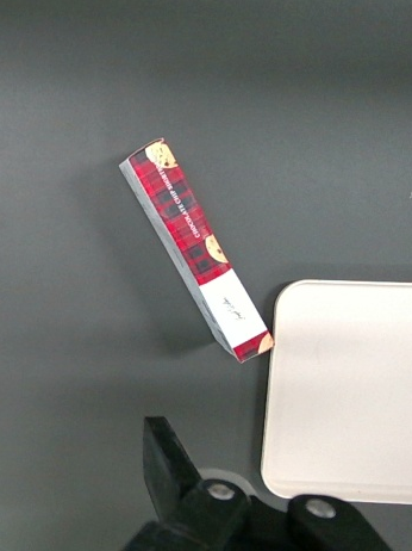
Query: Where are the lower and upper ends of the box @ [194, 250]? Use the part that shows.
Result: [251, 357] and [140, 149]
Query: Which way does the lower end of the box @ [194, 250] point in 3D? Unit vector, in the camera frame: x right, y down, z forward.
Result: x=0.44, y=0.87, z=0.23
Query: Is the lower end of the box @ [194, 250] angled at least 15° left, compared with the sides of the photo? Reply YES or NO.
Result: NO
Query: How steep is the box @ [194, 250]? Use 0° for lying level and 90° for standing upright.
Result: 1°.
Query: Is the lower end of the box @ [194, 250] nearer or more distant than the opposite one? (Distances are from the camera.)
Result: More distant.
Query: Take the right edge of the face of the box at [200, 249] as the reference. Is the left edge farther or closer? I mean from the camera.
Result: Closer.
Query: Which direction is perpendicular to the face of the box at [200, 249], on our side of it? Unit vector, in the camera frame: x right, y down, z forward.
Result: x=0.29, y=0.11, z=-0.95
